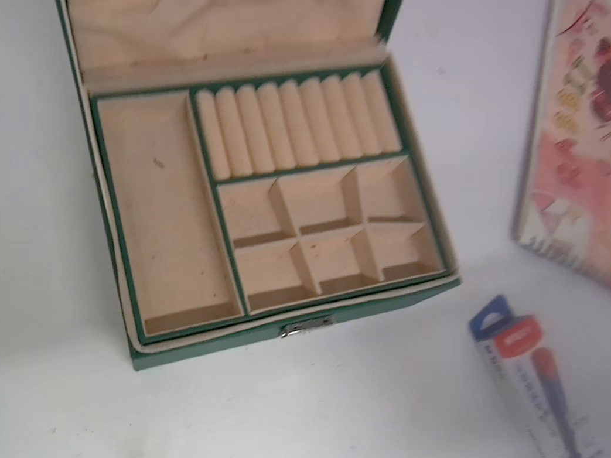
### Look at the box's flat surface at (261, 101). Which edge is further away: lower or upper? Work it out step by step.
Normal (right, down, forward): (0.38, -0.32, -0.87)
Result: The upper edge.

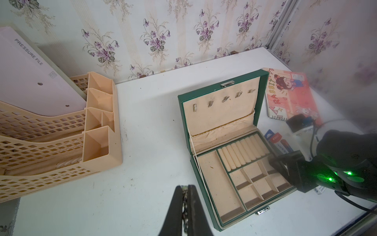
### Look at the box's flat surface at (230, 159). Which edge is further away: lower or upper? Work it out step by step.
Normal (right, down, forward): (0.01, -0.50, -0.86)
Result: The upper edge.

